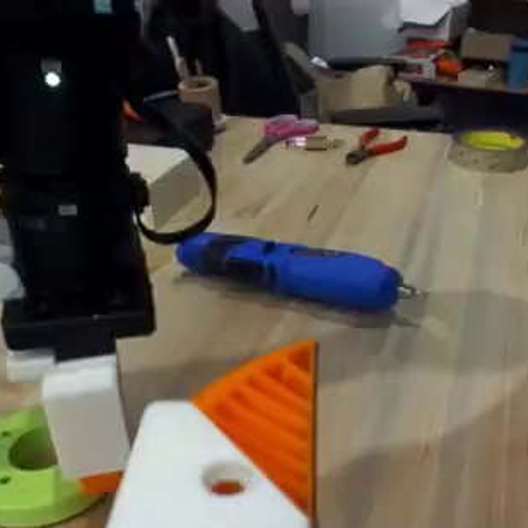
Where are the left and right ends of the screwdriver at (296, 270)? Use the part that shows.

(177, 245) and (415, 296)

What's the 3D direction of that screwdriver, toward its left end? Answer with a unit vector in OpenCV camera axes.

[-0.87, -0.18, 0.46]

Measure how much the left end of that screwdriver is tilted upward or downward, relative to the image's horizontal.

12° up

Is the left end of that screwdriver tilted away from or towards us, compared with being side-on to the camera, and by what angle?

25° away

